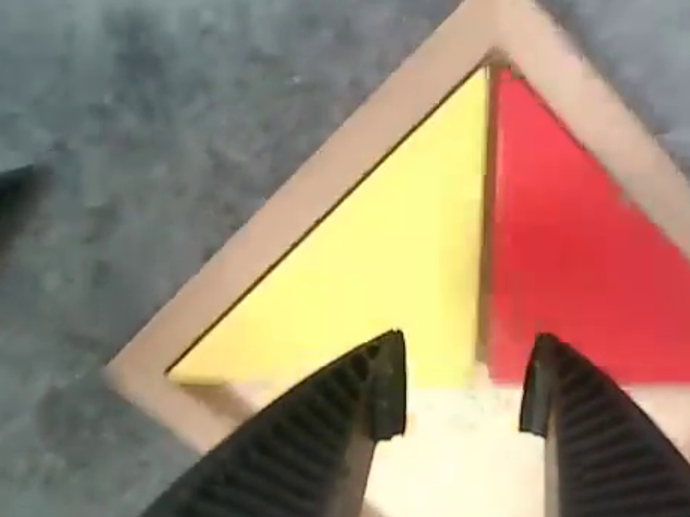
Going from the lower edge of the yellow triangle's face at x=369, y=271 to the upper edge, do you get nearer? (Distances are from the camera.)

Yes.

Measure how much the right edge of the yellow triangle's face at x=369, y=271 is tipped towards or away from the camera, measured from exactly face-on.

Towards the camera by 9°.

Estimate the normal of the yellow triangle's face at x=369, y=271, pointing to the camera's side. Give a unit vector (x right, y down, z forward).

(-0.19, 0.34, -0.92)

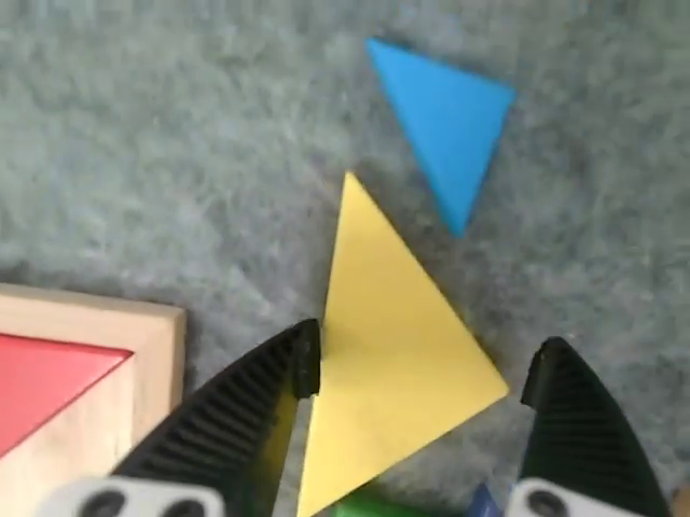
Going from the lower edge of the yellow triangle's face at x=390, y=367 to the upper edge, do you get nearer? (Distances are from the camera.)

Yes.

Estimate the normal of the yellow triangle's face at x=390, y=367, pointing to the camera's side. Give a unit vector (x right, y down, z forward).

(-0.10, 0.16, -0.98)

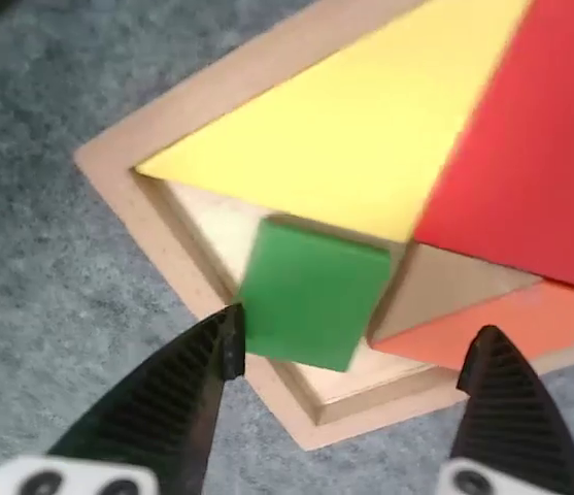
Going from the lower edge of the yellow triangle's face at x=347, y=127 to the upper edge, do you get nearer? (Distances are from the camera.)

Yes.

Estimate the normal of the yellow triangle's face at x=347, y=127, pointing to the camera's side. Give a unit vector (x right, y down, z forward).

(-0.07, 0.45, -0.89)

